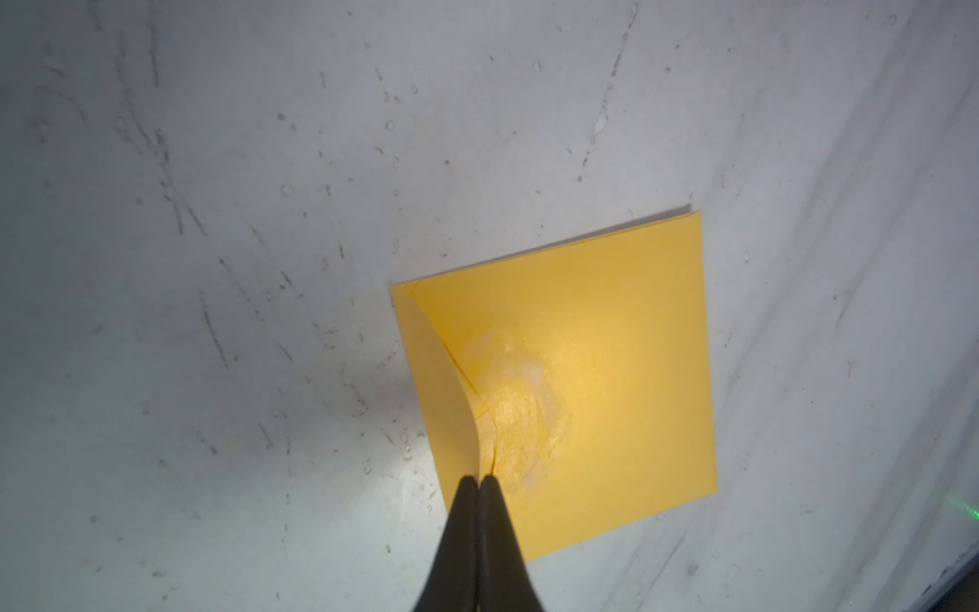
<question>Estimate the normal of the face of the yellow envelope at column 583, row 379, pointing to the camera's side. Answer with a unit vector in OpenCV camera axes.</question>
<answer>(0.22, 0.18, -0.96)</answer>
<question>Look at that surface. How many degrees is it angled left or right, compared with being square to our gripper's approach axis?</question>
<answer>right by 12°</answer>
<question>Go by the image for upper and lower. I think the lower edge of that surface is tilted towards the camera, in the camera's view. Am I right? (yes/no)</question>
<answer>no</answer>
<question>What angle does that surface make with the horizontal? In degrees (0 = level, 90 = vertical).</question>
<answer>0°</answer>
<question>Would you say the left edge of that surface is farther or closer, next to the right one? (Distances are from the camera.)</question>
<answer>closer</answer>
